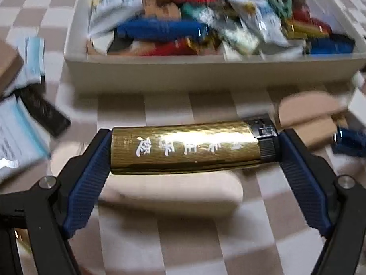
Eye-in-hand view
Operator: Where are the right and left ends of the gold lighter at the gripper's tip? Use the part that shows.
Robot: (278, 140) and (109, 150)
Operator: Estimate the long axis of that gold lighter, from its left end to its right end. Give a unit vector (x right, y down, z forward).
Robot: (1.00, -0.05, 0.02)
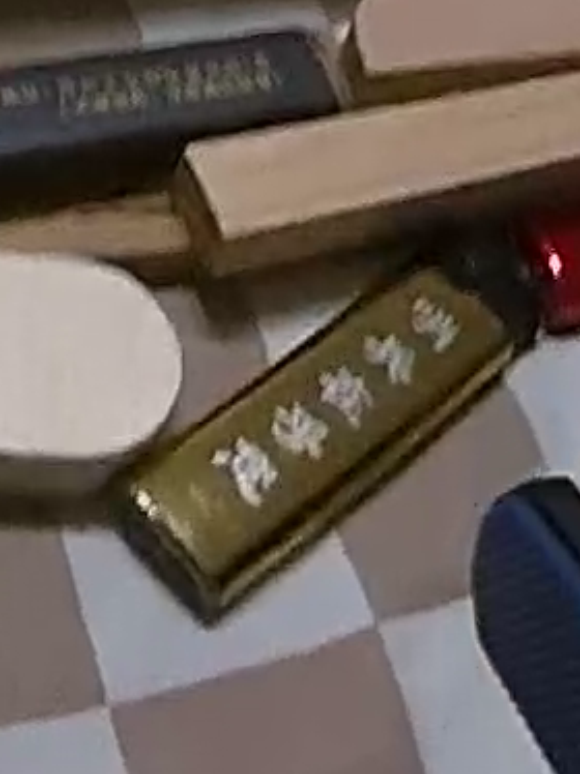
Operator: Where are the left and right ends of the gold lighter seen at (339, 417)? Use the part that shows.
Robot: (148, 564) and (522, 260)
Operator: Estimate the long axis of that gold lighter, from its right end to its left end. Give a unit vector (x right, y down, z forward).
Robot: (-0.68, 0.52, -0.52)
